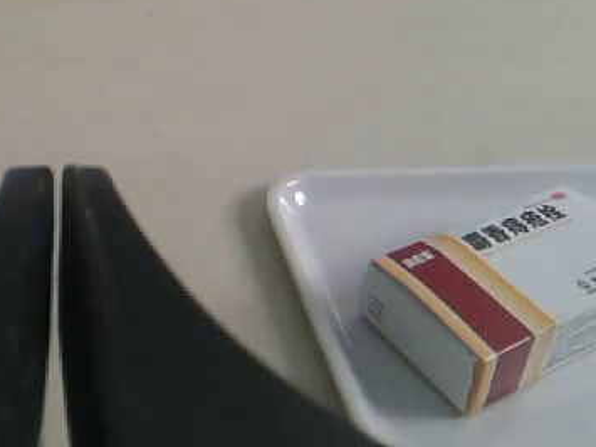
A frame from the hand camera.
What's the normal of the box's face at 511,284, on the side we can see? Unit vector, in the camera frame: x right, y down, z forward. [0.16, -0.76, -0.63]
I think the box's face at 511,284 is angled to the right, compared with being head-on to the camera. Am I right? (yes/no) Yes.
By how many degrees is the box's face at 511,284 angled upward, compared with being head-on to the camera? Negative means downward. 50
